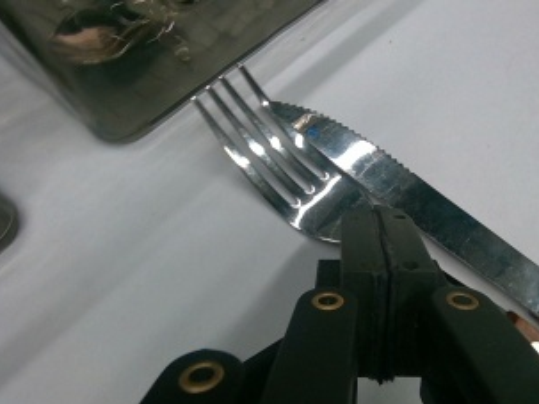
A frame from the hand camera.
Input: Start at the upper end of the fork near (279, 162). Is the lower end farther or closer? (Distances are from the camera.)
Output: closer
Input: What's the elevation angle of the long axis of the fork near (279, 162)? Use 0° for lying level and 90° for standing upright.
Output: 1°
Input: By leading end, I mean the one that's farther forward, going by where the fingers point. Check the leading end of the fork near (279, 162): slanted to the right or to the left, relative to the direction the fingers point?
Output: to the left
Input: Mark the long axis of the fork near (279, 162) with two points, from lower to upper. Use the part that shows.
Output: (348, 231) and (204, 87)
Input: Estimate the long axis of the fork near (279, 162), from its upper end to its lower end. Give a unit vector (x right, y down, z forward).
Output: x=0.61, y=0.66, z=-0.43
